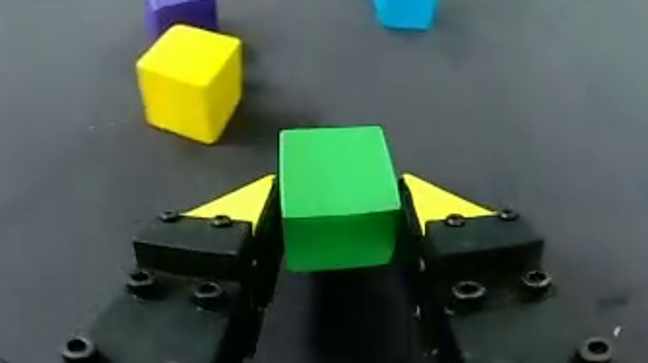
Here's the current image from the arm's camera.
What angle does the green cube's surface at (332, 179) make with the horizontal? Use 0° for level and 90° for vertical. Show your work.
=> Normal (right, down, forward): (0.02, -0.66, -0.75)
Up: (0.09, -0.58, -0.81)
Result: 7 deg
